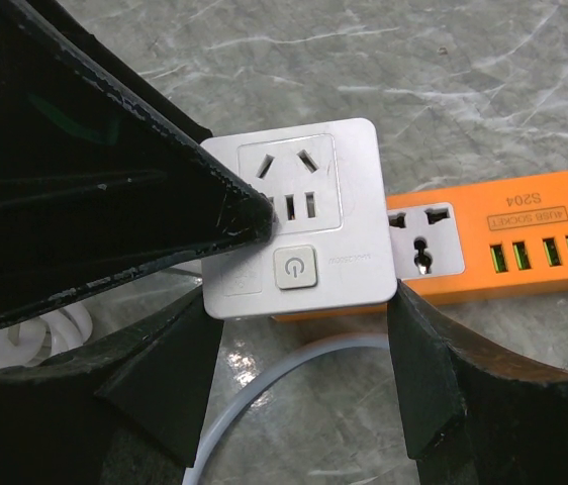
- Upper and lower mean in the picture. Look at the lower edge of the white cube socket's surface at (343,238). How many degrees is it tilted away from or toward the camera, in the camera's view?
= 11 deg toward the camera.
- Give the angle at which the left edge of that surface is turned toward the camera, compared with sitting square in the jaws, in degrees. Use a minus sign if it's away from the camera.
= -5
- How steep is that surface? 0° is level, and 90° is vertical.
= 8 deg.
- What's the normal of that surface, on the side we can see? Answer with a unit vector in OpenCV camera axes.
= x=-0.19, y=-0.18, z=-0.97
